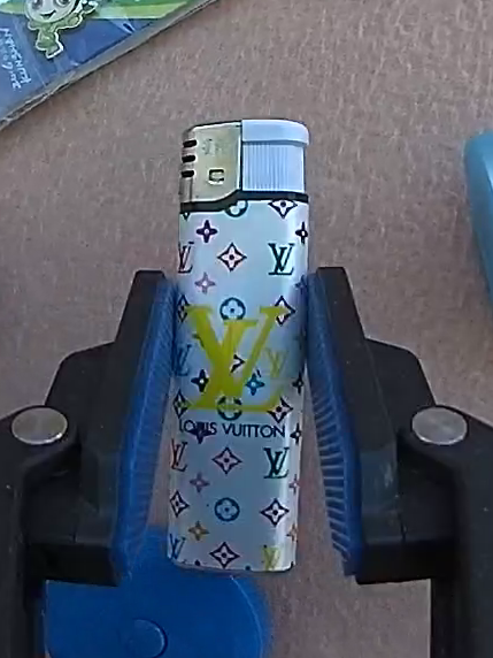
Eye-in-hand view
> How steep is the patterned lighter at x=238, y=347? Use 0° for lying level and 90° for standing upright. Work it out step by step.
Ends: upper x=248, y=120; lower x=228, y=571
Axis, lower to upper (right, down, forward): (0.04, -1.00, -0.01)
Up: (-0.19, -0.06, -0.98)
Result: 3°
